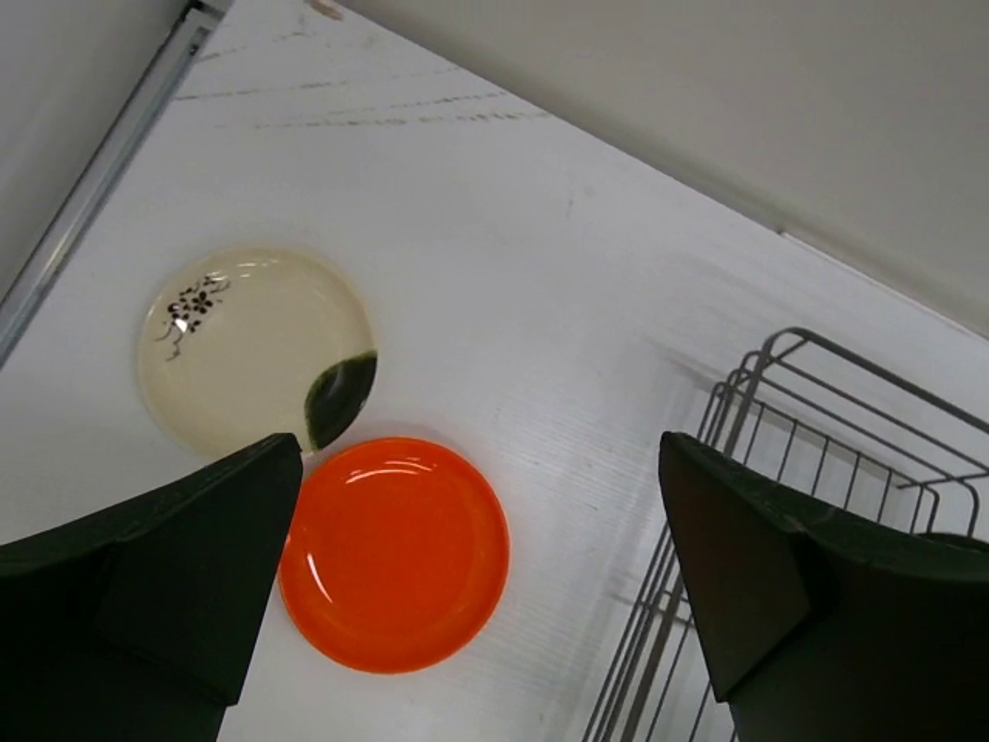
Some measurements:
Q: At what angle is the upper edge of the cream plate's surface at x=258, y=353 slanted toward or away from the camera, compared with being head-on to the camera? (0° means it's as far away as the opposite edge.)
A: away by 11°
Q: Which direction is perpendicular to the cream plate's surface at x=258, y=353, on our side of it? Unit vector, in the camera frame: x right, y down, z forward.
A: x=0.16, y=-0.16, z=-0.97
